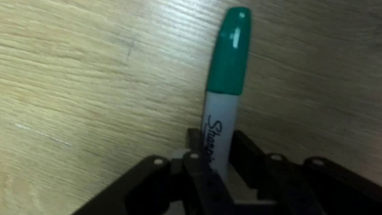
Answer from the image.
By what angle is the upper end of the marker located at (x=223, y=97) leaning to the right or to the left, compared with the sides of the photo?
right by 8 deg

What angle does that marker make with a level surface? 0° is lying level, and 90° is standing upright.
4 deg

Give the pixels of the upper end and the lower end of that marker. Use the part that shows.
(x=236, y=7) and (x=211, y=180)

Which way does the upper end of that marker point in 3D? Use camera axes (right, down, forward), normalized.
[0.13, -0.99, -0.04]

